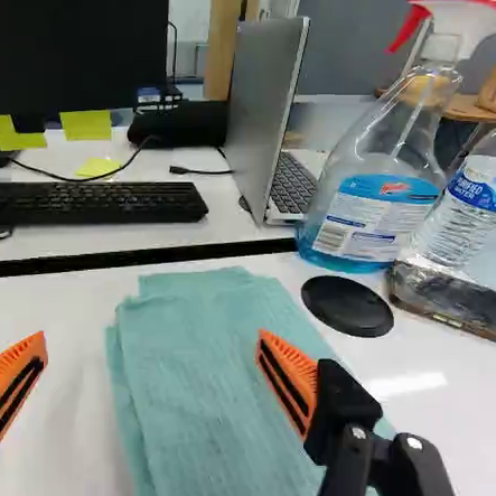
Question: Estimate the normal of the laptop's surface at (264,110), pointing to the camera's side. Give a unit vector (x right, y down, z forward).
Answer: x=-0.96, y=0.03, z=-0.28

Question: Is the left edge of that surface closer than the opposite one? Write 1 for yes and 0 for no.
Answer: 0

